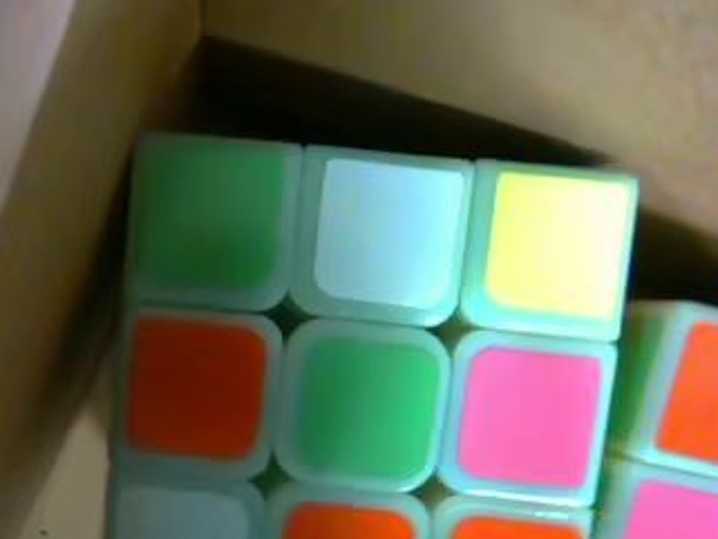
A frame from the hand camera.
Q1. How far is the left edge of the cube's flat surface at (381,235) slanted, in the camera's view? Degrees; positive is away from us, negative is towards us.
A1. -11

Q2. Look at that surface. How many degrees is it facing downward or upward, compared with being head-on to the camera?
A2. up by 5 deg

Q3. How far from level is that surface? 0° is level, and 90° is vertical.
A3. 1 deg

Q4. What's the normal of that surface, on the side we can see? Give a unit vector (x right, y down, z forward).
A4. x=0.17, y=-0.04, z=-0.98

